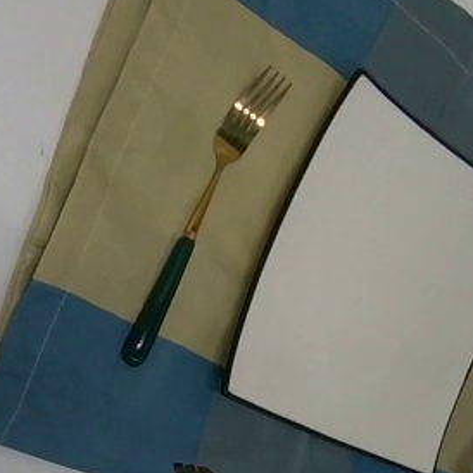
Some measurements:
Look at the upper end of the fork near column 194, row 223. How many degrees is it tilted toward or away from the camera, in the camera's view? 15 deg away
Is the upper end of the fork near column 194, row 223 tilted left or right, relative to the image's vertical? Right
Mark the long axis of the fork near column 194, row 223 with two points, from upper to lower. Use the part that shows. column 269, row 65 and column 128, row 364
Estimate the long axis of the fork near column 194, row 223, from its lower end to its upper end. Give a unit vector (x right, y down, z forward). (0.40, -0.88, 0.25)
